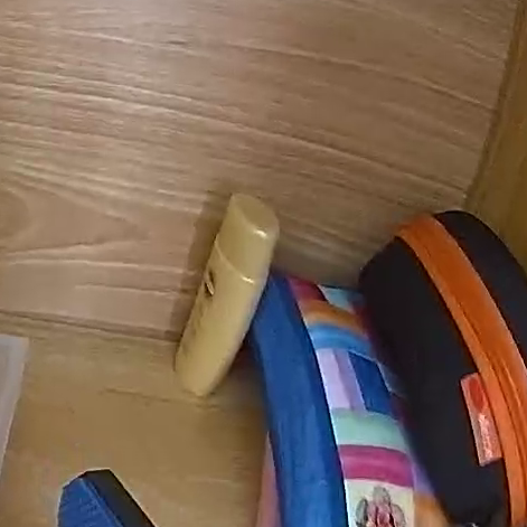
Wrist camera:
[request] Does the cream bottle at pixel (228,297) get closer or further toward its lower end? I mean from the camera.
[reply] further
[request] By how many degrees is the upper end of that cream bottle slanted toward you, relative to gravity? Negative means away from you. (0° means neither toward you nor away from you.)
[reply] 0
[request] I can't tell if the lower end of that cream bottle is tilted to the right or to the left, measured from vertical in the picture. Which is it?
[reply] left
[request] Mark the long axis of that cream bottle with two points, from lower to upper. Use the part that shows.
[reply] (190,392) and (260,199)
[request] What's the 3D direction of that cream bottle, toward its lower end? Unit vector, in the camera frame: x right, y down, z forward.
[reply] (-0.33, 0.83, 0.45)
